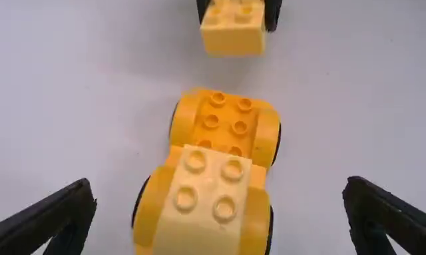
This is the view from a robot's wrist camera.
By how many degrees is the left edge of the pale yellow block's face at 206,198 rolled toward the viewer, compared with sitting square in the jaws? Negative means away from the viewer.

2

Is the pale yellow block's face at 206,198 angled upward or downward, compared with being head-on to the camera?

up

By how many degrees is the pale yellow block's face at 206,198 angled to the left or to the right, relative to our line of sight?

0 deg

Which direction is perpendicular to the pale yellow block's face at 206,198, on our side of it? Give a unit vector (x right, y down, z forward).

(0.01, -0.49, -0.87)

